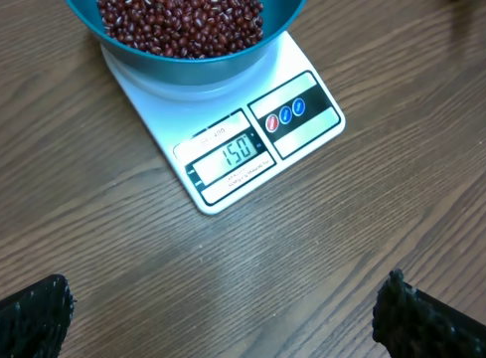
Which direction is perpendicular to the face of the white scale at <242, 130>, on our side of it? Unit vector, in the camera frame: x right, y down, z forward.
x=0.20, y=-0.13, z=-0.97
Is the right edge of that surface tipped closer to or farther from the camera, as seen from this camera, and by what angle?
Farther from the camera by 12 deg
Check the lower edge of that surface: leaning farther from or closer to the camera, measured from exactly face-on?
Closer to the camera
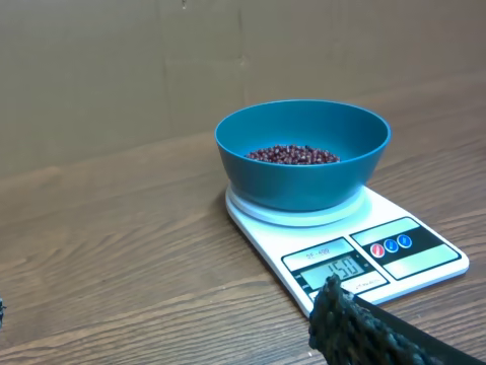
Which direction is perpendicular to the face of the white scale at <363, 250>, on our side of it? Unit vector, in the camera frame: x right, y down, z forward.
x=0.03, y=-0.79, z=-0.62
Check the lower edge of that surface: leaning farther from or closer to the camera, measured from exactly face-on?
Closer to the camera
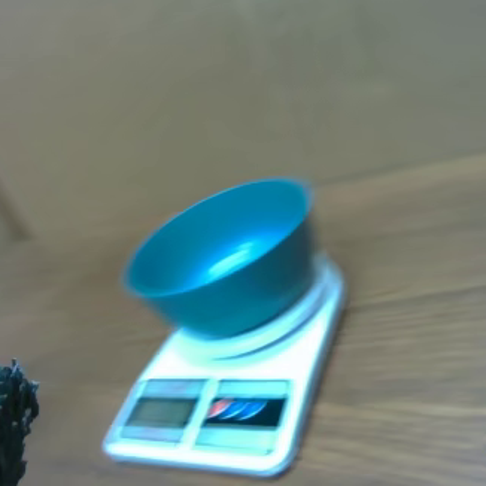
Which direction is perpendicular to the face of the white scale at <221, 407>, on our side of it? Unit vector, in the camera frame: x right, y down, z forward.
x=-0.43, y=-0.75, z=-0.50
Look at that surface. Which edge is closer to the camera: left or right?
The right edge
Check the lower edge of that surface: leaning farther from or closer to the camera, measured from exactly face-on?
Closer to the camera
